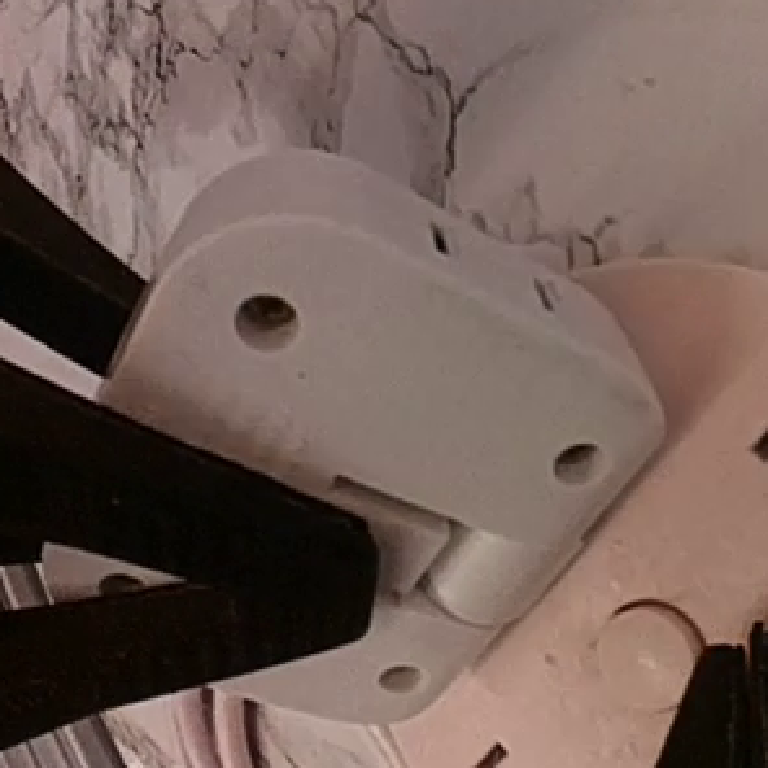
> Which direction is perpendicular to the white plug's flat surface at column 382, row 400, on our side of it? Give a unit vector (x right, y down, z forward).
x=0.06, y=0.58, z=-0.82
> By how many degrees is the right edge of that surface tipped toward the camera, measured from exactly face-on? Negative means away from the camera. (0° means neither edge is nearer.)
-5
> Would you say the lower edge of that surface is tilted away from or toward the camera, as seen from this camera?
Away.
